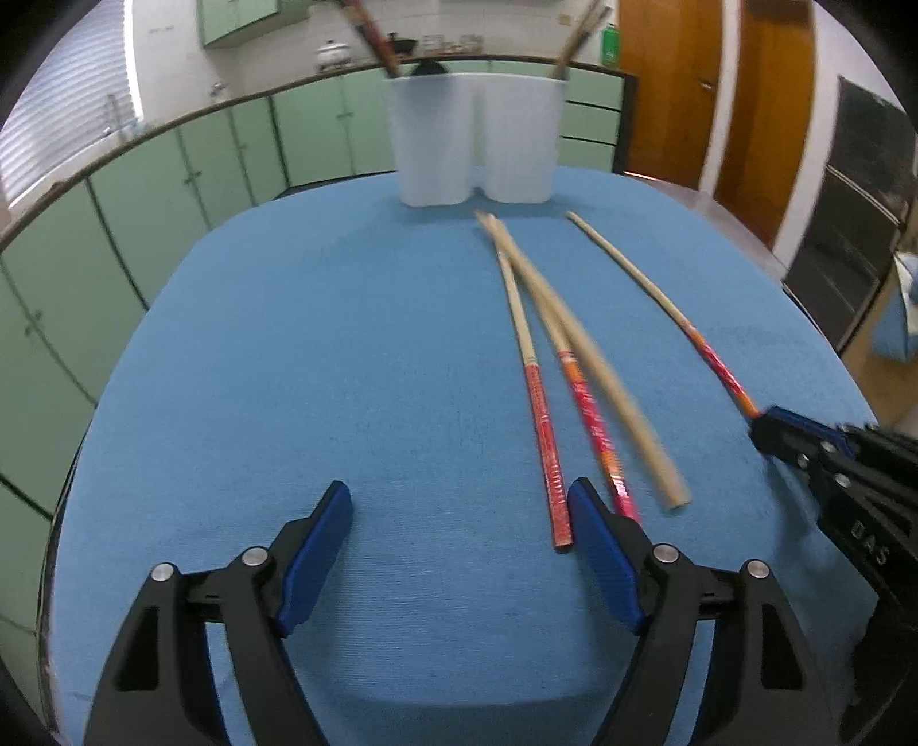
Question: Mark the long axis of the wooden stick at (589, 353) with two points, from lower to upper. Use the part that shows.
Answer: (682, 506) and (477, 212)

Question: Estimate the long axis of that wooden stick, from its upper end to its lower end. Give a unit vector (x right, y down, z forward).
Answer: x=0.29, y=0.73, z=-0.62

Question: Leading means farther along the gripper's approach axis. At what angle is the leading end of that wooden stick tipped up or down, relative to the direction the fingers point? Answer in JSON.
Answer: {"direction": "up", "degrees": 37}

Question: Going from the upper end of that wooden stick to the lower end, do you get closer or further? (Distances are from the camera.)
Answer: Closer.

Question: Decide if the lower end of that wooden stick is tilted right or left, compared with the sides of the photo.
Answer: Right.

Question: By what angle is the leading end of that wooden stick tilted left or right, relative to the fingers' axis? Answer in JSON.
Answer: {"direction": "left", "degrees": 20}

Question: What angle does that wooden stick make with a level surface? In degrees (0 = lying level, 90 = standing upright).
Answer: 1 degree.

